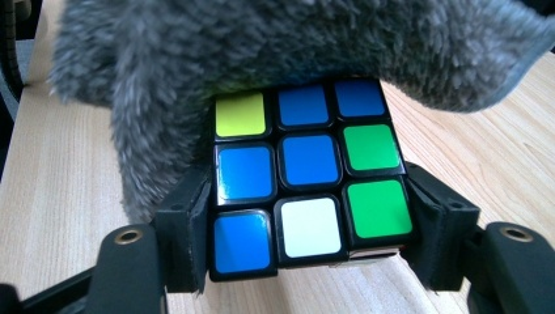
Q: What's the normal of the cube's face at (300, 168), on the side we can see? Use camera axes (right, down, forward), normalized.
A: (-0.01, -0.32, -0.95)
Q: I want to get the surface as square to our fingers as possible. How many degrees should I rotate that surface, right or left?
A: Turn it 1° right.
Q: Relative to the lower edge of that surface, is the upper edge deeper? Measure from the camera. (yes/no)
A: Yes.
